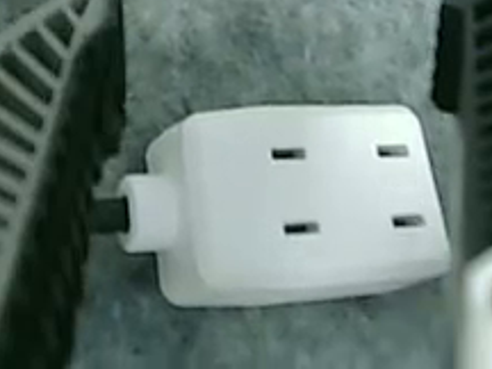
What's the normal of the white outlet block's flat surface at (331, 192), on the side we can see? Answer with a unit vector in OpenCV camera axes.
[0.48, -0.23, -0.85]
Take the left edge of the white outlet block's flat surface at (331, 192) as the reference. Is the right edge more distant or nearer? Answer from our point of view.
More distant
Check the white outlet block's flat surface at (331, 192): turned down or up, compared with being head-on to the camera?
Up
